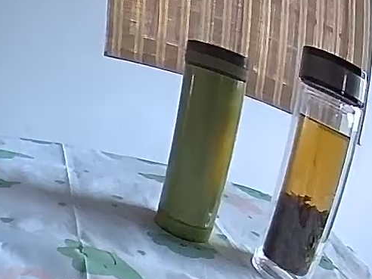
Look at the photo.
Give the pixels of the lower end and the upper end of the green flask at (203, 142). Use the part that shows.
(184, 240) and (214, 45)
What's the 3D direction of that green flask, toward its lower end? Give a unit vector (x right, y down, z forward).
x=-0.21, y=0.97, z=0.11
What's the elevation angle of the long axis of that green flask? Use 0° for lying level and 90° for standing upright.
87 degrees
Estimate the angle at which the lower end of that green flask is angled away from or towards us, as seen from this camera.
7 degrees away from us
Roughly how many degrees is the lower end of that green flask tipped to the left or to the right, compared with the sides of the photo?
9 degrees to the left
